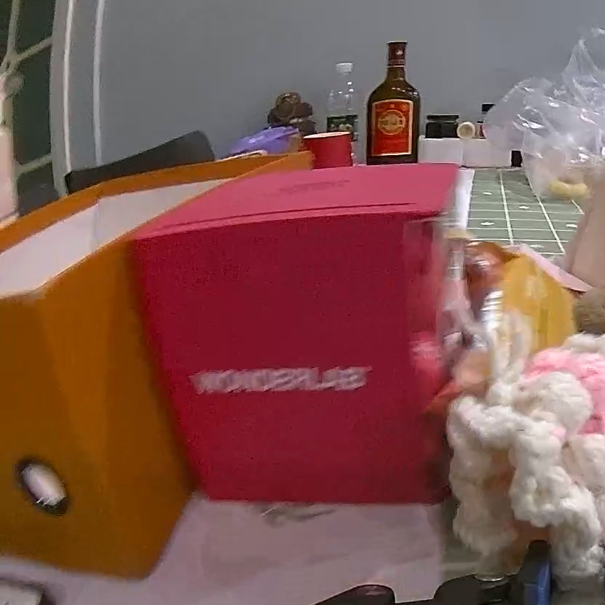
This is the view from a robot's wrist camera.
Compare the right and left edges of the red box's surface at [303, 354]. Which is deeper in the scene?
left
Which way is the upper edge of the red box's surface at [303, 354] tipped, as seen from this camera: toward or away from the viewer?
toward
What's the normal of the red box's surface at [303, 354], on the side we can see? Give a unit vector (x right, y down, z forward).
x=-0.27, y=0.38, z=-0.88
